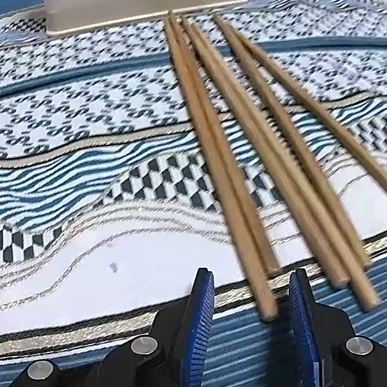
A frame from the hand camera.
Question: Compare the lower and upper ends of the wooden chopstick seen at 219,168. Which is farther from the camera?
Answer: the upper end

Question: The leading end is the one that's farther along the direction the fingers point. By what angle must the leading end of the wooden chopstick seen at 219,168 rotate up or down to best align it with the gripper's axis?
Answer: turn it down by 41 degrees

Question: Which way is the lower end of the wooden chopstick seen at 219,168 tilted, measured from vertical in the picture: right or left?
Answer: right

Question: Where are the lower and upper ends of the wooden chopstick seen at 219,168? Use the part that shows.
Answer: 271,319 and 170,16

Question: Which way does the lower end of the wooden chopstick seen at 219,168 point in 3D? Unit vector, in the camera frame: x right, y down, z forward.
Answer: (0.21, 0.80, -0.57)

